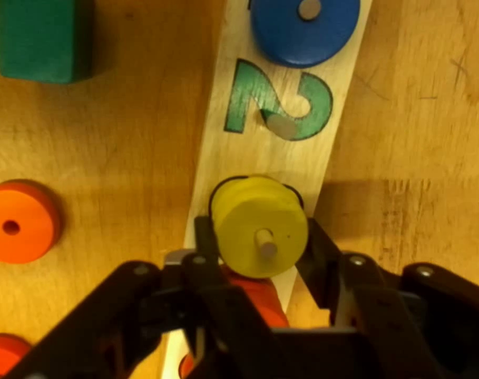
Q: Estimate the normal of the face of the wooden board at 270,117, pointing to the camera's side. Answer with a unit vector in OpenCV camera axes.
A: (0.15, 0.32, -0.94)
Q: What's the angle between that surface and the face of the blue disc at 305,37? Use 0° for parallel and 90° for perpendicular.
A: 3 degrees.
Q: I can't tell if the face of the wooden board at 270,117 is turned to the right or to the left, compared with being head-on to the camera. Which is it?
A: To the right.
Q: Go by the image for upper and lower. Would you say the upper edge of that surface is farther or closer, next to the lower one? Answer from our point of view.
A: Closer.
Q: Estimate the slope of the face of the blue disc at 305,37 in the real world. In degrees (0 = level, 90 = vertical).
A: 4 degrees.
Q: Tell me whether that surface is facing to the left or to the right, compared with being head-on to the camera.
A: To the right.
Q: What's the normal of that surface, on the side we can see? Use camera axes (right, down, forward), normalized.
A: (0.12, 0.28, -0.95)
